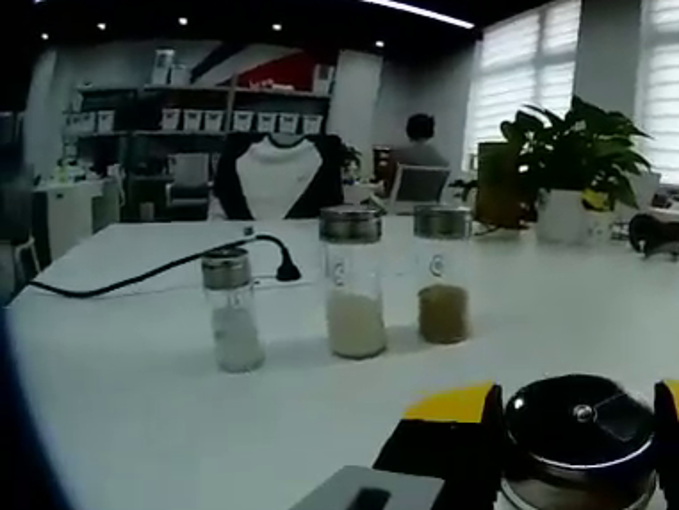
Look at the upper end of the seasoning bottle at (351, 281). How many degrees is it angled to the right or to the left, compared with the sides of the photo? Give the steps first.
Ends: upper (352, 205); lower (357, 357)
Result: To the left by 2 degrees
